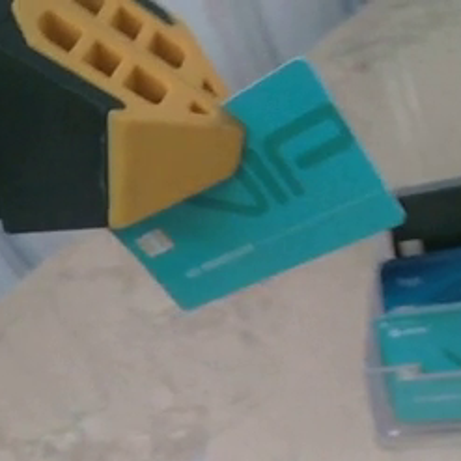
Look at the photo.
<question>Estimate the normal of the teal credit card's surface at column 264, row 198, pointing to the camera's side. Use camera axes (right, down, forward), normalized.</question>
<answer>x=-0.20, y=0.60, z=-0.78</answer>
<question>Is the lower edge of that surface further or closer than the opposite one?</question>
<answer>further</answer>
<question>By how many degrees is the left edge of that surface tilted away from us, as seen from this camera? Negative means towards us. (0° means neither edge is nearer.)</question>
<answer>12</answer>
